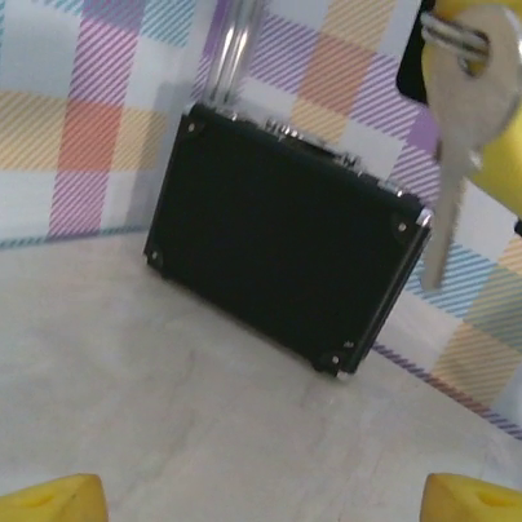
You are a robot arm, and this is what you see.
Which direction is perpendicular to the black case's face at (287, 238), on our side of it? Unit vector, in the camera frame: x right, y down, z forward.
[-0.44, 0.20, -0.88]
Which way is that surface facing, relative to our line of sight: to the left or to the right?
To the left
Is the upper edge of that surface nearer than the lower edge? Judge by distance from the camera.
Yes
